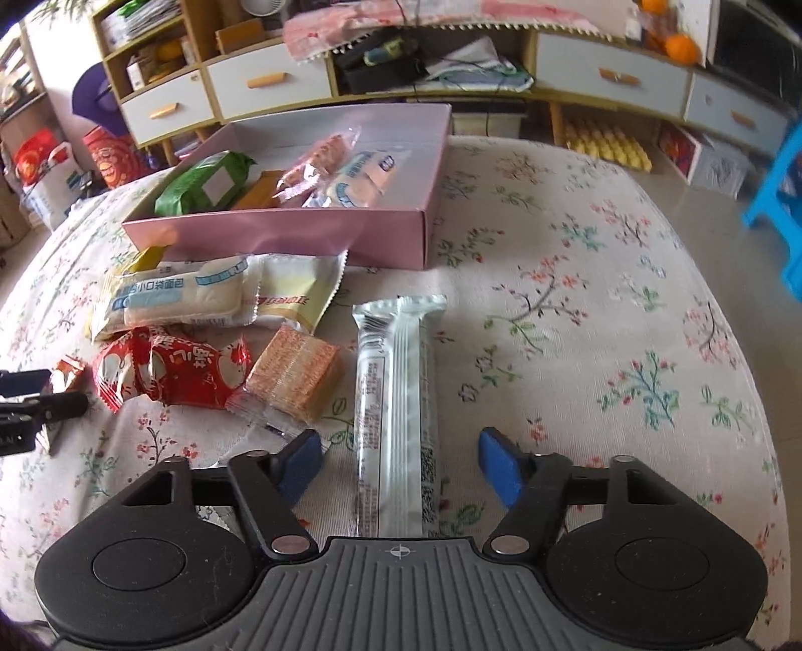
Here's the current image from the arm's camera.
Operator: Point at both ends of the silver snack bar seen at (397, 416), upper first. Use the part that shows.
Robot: (396, 294) and (399, 537)
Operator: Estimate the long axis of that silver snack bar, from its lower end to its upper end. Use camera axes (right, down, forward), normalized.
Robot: x=-0.01, y=-0.76, z=0.65
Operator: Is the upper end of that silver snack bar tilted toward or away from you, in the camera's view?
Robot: Away
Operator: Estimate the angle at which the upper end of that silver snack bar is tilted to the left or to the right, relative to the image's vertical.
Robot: Left by 1 deg
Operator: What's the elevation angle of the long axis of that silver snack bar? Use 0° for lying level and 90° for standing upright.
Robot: 2 deg
